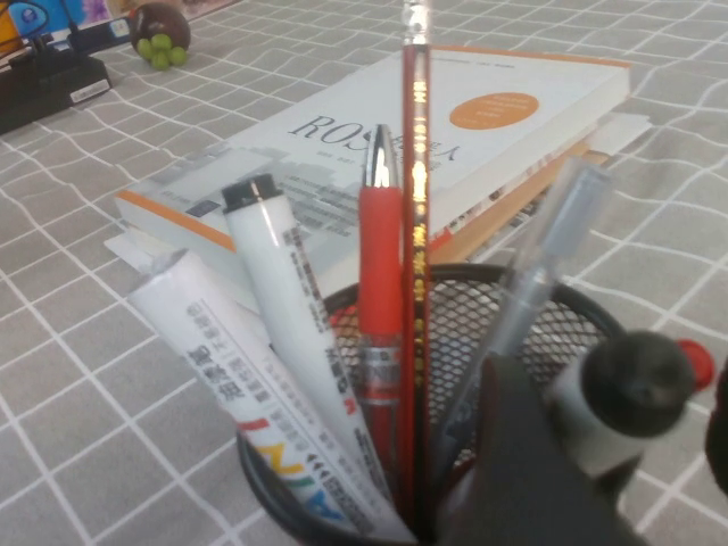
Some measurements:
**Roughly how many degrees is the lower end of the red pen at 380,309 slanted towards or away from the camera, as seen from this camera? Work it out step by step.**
Ends: lower 383,498; upper 377,125
Axis, upper to lower (right, down, forward): [0.02, 1.00, 0.07]
Result: 8° away

